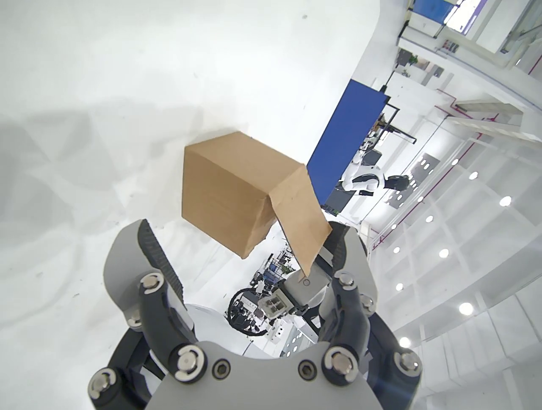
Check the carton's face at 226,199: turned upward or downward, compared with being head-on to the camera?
Downward
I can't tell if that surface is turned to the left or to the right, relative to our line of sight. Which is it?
To the left
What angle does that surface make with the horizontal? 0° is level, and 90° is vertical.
90 deg
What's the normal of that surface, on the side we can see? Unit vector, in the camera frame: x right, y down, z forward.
[-0.44, 0.41, -0.80]
